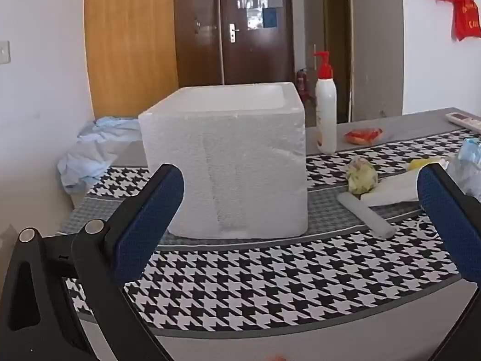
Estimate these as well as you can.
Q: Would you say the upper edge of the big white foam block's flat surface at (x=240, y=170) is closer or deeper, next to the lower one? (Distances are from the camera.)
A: Closer.
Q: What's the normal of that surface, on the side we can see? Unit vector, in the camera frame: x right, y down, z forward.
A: (-0.09, 0.49, -0.87)
